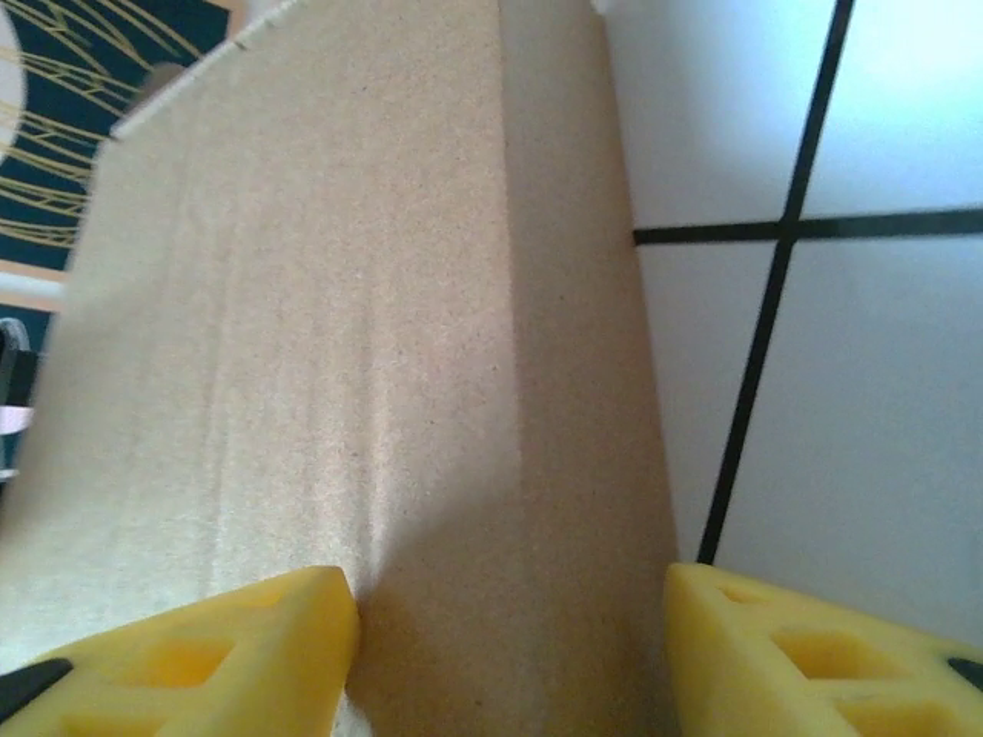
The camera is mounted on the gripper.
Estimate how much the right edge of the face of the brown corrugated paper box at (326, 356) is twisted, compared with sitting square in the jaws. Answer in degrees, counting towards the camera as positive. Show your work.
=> Normal (right, down, forward): [-0.60, -0.26, -0.75]
Line between the fingertips: [1.00, -0.02, -0.01]
Result: 36
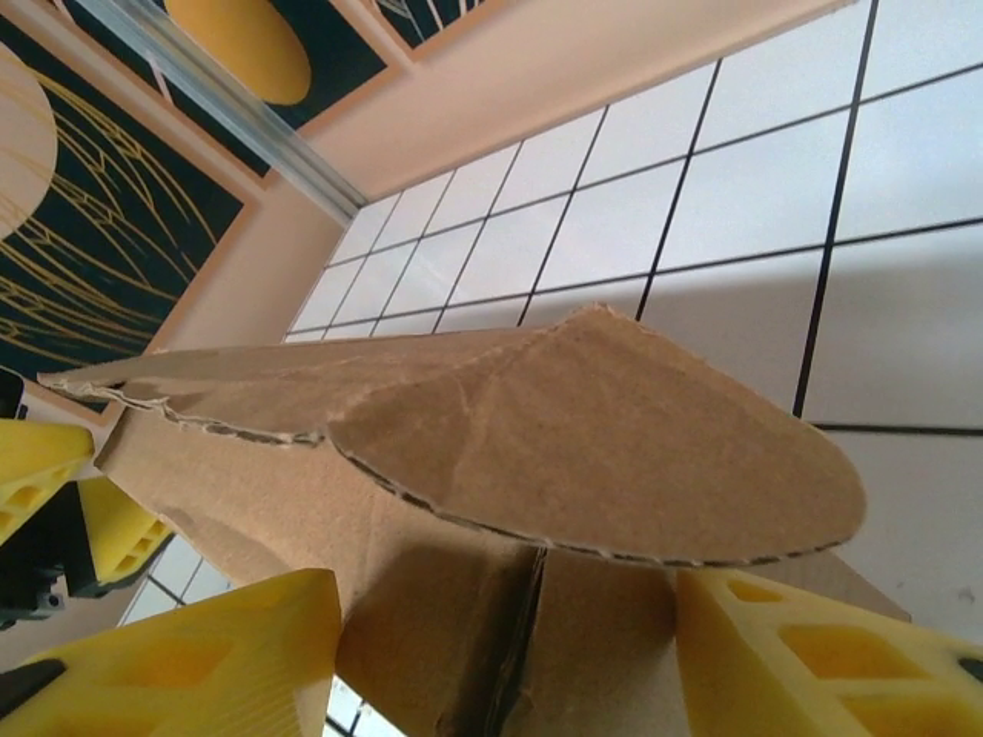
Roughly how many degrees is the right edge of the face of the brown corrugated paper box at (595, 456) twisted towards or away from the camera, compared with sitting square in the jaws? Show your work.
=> Normal (right, down, forward): [0.02, -0.70, -0.71]
Line between the fingertips: [1.00, -0.02, -0.01]
Result: Away from the camera by 3°
